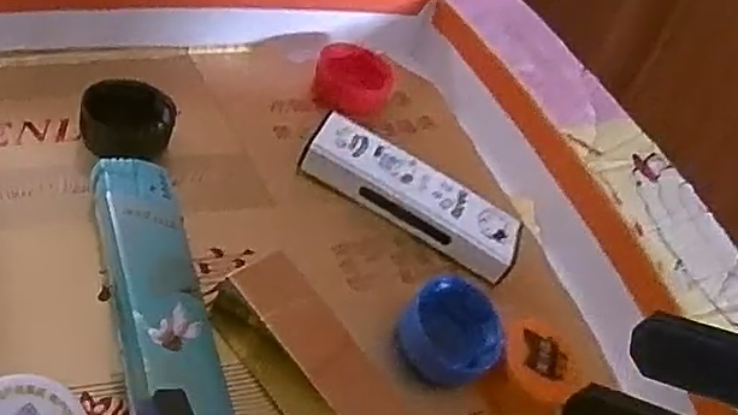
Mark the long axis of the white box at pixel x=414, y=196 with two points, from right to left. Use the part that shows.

x=515, y=260 and x=311, y=134

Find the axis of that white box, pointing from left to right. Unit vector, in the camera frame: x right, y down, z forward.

(0.86, 0.51, 0.01)

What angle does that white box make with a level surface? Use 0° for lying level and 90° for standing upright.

2 degrees

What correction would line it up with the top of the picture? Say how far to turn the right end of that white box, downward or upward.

Turn it 32 degrees up

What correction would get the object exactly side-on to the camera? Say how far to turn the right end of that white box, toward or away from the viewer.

Turn it 3 degrees toward the viewer

